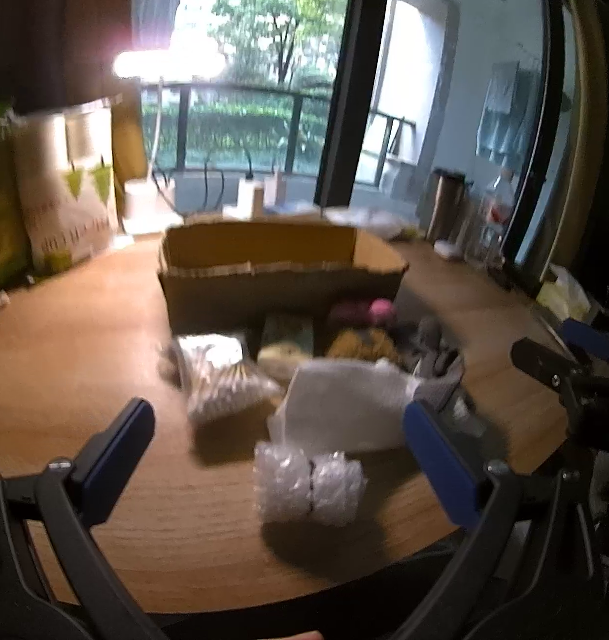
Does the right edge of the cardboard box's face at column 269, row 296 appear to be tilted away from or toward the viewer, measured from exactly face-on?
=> Away.
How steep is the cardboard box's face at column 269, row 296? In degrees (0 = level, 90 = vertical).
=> 87°.
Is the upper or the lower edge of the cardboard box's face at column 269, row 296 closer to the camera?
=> Upper.
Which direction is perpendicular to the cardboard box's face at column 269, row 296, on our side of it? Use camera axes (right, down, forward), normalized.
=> x=0.33, y=0.68, z=-0.66
